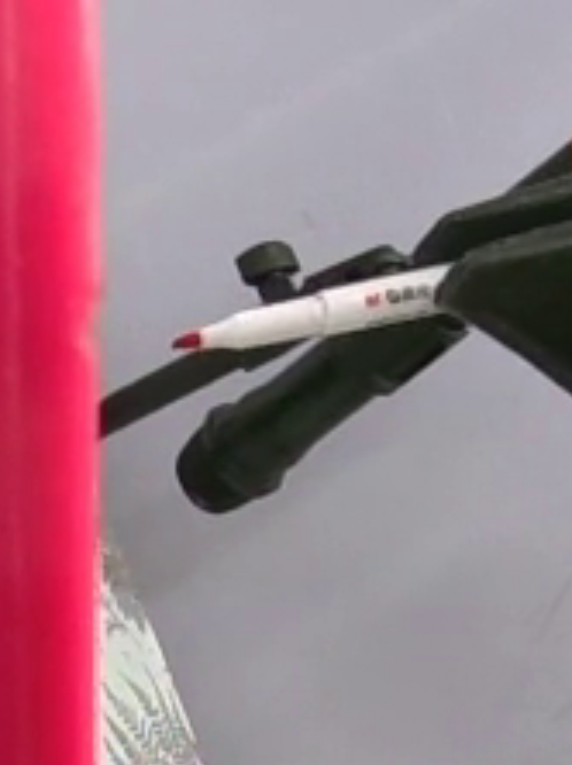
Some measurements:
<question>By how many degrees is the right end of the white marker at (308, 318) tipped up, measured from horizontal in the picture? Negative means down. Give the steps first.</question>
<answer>Ends: right (448, 289); left (174, 346)
Result: 12</answer>
